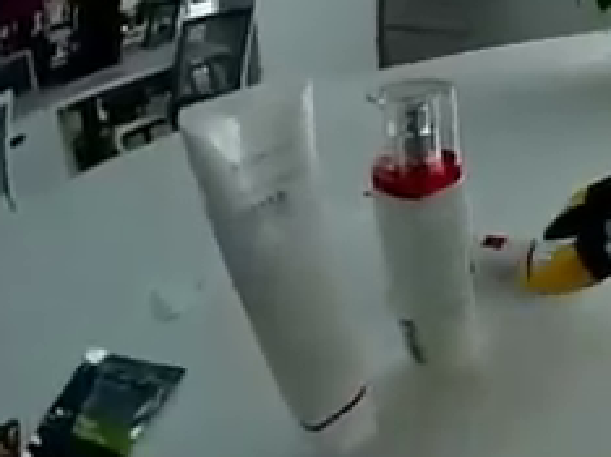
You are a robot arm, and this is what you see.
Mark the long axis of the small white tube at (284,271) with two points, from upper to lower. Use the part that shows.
(241,91) and (354,443)
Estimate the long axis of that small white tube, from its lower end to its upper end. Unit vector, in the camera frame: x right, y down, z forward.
[-0.26, -0.89, -0.38]
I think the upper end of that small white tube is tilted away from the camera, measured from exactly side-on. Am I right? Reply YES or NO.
NO
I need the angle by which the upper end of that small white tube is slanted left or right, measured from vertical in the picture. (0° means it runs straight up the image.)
Left by 18°
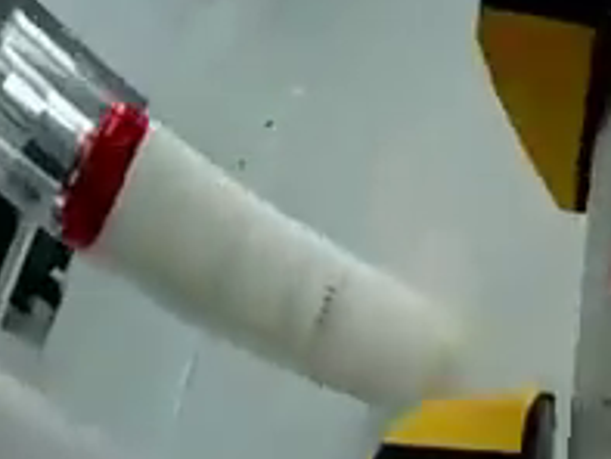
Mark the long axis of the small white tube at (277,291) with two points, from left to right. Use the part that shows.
(118,182) and (450,380)
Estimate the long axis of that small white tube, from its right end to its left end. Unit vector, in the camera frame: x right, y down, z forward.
[-0.78, -0.48, -0.40]
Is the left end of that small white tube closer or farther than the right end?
Closer
